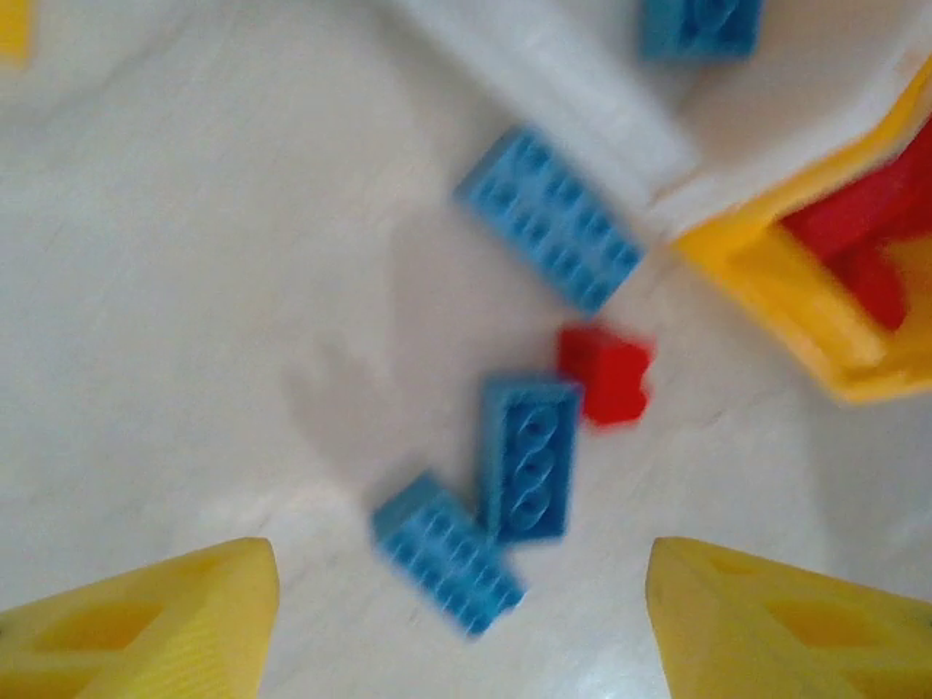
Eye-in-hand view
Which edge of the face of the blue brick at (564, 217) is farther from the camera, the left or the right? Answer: Right.
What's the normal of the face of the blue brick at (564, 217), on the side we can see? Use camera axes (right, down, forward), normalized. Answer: (0.26, 0.31, -0.92)
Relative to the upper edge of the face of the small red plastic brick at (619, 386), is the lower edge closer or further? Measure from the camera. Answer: Further.
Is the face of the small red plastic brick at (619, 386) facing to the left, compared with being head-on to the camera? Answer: No.
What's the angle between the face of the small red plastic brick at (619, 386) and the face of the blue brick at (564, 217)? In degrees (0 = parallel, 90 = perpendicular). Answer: 6 degrees.
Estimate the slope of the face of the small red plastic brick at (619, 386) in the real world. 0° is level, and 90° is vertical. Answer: 4 degrees.
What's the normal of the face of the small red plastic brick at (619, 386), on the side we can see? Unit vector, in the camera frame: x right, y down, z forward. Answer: (0.34, 0.24, -0.91)
